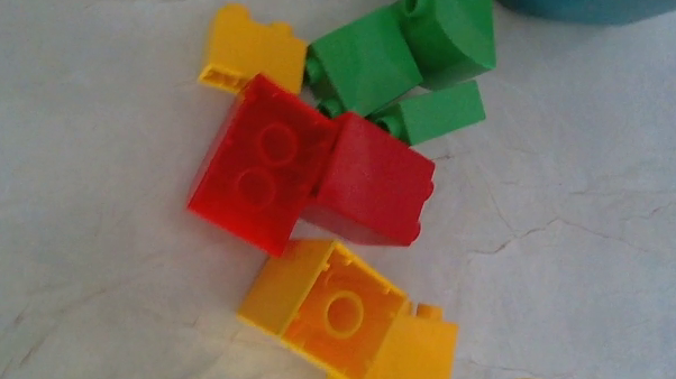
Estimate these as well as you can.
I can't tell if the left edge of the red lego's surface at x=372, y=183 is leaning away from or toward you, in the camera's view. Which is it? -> Toward me.
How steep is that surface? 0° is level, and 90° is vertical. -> 2°.
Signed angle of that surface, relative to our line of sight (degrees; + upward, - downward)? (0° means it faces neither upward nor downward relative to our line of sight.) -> 5
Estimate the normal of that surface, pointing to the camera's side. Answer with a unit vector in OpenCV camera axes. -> [0.50, -0.07, -0.87]
